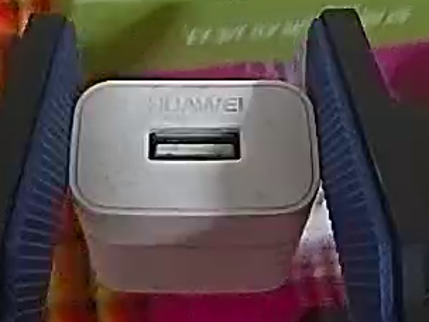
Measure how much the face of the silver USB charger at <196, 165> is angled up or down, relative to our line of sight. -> up by 17°
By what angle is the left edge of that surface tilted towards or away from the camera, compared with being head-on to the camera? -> towards by 3°
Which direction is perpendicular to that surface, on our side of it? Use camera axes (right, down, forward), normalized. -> x=0.07, y=-0.29, z=-0.95
